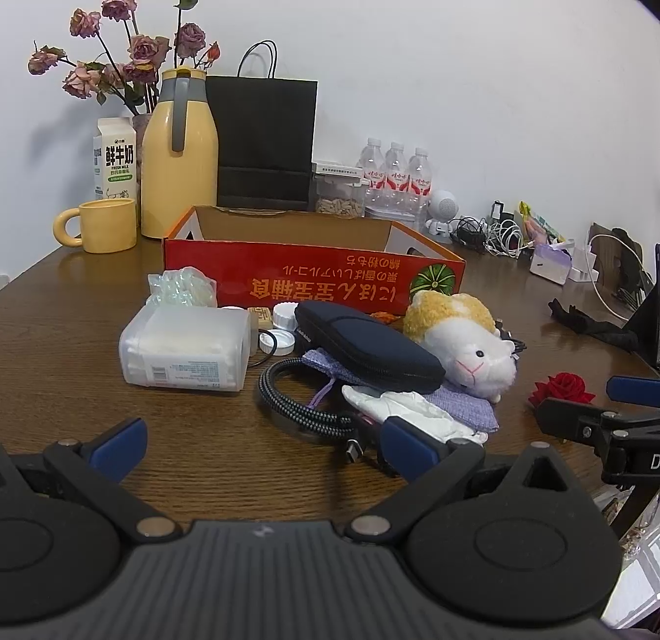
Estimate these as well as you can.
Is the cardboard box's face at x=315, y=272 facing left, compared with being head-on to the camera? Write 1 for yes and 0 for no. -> 0
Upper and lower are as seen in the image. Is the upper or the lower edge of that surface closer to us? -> Upper
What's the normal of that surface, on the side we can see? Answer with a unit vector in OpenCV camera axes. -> (0.21, 0.48, -0.85)
